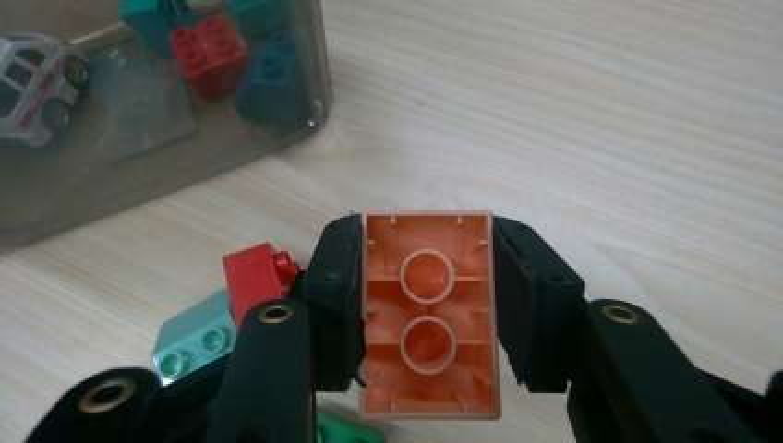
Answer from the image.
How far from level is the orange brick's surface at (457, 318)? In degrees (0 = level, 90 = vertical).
10 degrees
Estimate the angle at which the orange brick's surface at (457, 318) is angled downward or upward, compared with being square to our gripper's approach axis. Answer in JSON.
{"direction": "up", "degrees": 30}
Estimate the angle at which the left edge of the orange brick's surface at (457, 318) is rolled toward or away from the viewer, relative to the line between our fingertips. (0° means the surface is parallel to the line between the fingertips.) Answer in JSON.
{"direction": "away", "degrees": 2}
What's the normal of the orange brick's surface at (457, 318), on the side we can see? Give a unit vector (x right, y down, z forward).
[-0.02, -0.20, -0.98]
